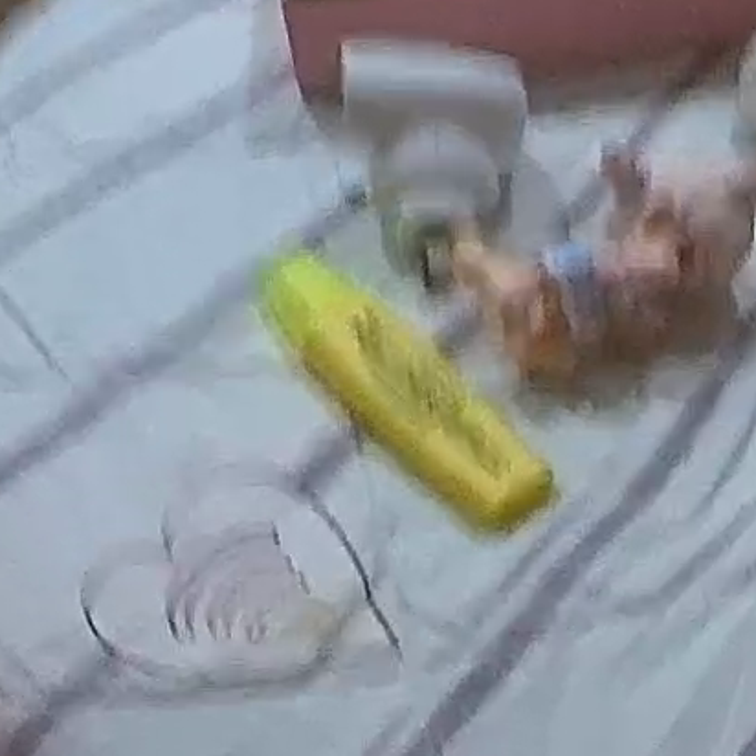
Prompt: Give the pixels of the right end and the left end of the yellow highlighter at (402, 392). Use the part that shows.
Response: (532, 514) and (277, 263)

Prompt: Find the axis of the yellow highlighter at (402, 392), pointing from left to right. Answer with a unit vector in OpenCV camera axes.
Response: x=0.57, y=0.62, z=-0.54

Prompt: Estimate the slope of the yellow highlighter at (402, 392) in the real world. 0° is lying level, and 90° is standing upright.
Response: 1 degree.

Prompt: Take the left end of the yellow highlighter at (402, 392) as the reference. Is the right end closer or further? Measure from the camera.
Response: Closer.

